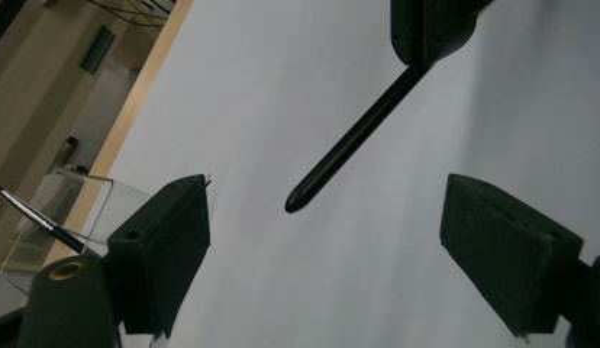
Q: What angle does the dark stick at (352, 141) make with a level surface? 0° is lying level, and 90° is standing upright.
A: 14°.
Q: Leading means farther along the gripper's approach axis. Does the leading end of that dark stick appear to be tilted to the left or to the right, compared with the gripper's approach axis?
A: Right.
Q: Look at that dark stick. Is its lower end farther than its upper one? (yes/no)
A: No.
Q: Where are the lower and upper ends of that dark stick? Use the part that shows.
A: (288, 211) and (424, 62)
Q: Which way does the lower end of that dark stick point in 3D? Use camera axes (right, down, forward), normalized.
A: x=-0.66, y=0.70, z=-0.26
